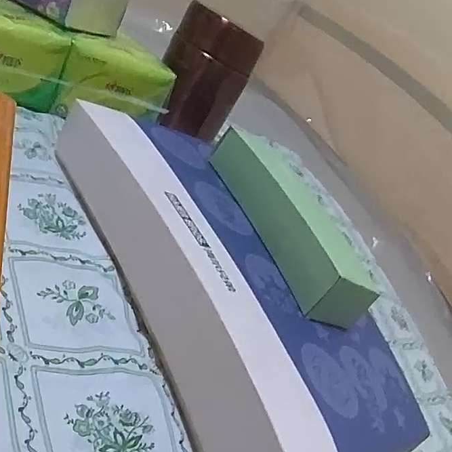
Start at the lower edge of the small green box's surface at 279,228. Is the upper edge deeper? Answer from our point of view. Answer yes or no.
yes
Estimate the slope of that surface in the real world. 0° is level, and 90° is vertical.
87 deg
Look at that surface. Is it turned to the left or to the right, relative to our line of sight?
to the left
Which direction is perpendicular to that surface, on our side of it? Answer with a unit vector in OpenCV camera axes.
x=-0.67, y=-0.23, z=-0.70
